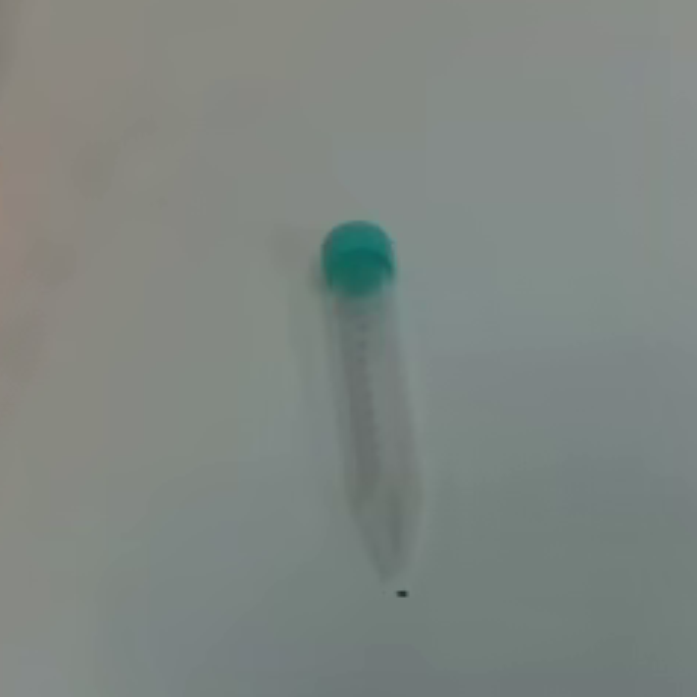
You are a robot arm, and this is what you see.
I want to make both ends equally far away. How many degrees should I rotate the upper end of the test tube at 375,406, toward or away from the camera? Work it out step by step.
Ends: upper 356,223; lower 393,583
Axis, lower to upper (right, down, forward): (-0.06, -0.70, 0.71)
Result: turn it 44 degrees toward the camera

